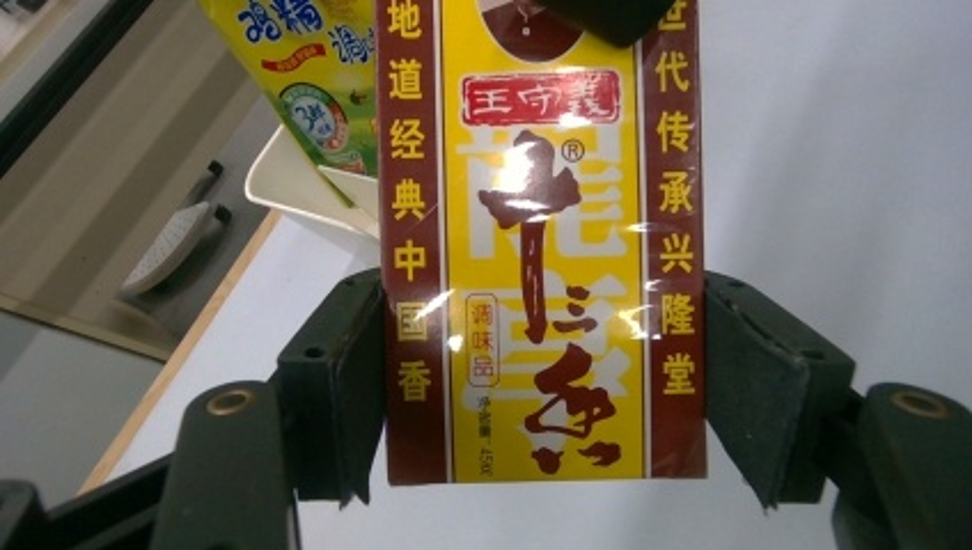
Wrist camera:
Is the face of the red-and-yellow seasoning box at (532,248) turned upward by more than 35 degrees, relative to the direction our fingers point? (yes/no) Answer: no
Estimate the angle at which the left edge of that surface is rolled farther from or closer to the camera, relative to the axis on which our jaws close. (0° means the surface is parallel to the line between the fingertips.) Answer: farther from the camera by 3 degrees
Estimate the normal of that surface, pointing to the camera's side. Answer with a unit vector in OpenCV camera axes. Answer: [-0.05, 0.03, -1.00]
